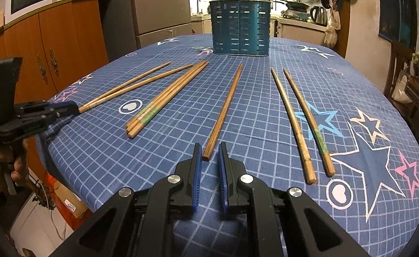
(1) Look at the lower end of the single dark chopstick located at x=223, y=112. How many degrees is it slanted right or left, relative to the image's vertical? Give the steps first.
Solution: Ends: lower x=204, y=160; upper x=242, y=63
Result: 21 degrees left
